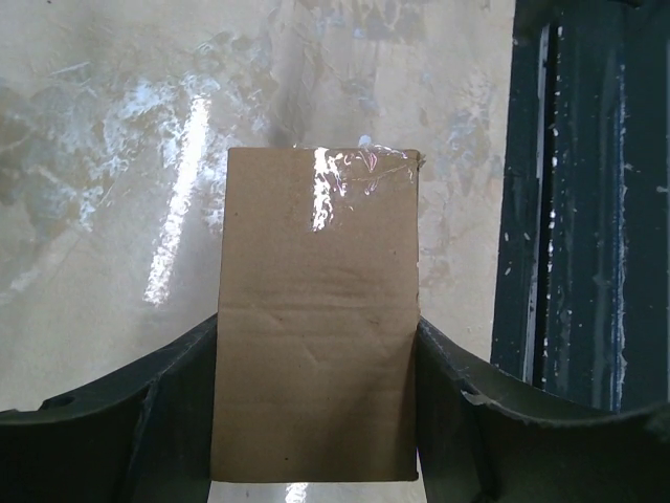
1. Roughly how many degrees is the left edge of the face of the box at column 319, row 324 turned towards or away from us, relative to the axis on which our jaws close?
4 degrees towards
